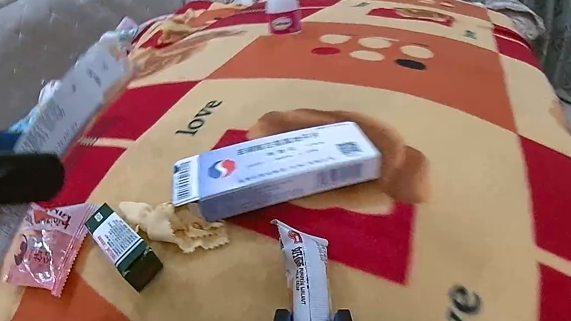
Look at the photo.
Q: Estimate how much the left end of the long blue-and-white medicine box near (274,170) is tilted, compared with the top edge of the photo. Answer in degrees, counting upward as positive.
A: -15
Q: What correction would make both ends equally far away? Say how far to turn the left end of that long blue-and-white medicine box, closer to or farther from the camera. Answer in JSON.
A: {"turn": "farther", "degrees": 4}
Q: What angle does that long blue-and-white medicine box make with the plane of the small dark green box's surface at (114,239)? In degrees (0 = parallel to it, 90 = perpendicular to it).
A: 2 deg
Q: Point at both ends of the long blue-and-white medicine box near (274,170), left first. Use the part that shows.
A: (171,201) and (379,145)
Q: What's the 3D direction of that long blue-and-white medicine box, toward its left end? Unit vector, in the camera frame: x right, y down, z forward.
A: x=-0.96, y=0.25, z=-0.11
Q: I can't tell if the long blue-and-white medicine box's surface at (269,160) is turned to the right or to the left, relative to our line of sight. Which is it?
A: left
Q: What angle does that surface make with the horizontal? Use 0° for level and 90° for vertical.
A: 2 deg
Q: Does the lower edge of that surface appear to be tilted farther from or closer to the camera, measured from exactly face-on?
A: closer
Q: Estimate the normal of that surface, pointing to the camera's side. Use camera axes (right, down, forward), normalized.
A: x=-0.13, y=-0.77, z=-0.63
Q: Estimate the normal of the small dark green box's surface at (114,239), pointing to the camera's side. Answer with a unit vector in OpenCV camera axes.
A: x=-0.17, y=-0.76, z=-0.62
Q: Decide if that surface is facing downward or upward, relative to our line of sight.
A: up
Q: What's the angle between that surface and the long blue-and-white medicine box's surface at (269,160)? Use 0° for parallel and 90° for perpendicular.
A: 3 deg
